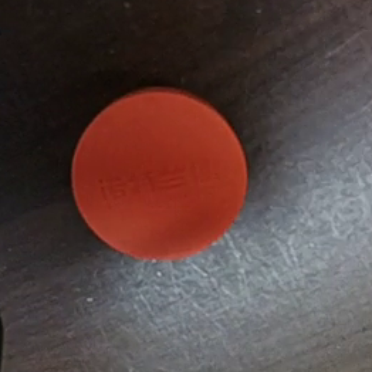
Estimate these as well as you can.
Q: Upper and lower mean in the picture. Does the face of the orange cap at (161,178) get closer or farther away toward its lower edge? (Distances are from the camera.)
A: Farther away.
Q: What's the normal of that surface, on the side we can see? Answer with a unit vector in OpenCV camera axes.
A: [0.03, 0.24, -0.97]
